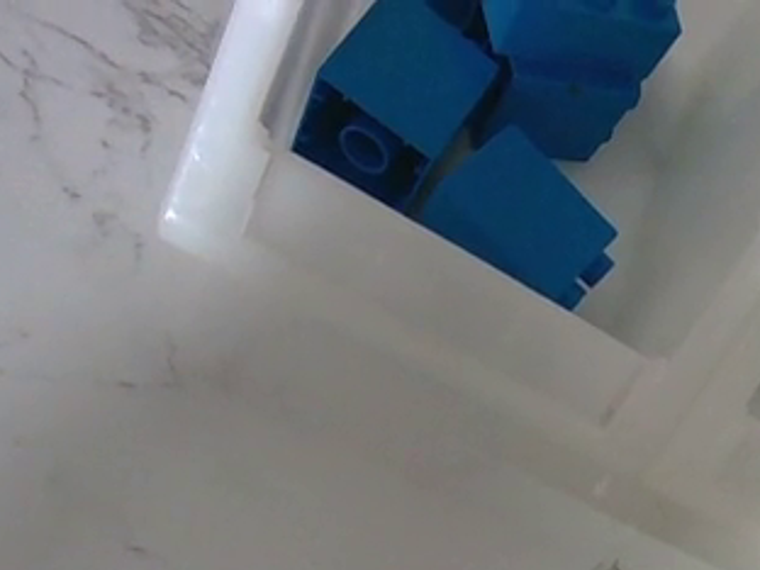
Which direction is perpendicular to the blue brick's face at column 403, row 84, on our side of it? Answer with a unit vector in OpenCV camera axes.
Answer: x=0.28, y=-0.47, z=-0.84
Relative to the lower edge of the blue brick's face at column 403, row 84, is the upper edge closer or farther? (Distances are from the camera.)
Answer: Farther.
